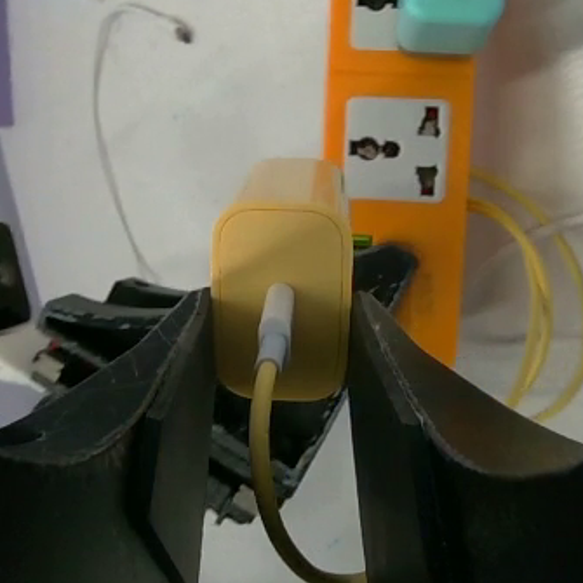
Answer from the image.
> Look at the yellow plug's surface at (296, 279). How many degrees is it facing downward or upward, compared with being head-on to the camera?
19° downward.
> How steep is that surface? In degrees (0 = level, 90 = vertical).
46°.
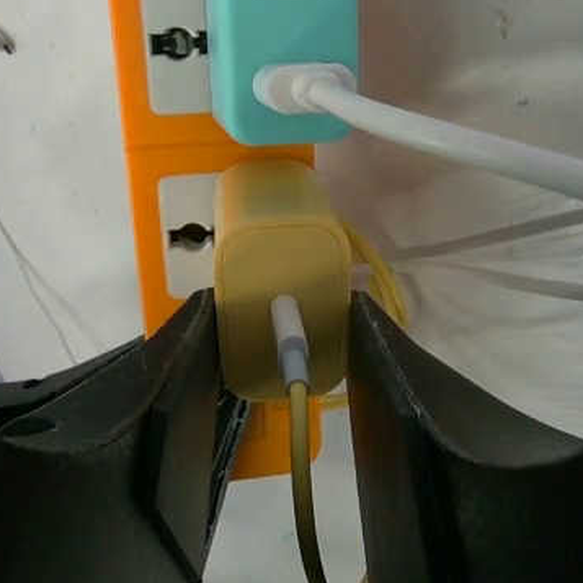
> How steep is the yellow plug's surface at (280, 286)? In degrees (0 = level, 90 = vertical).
49°.
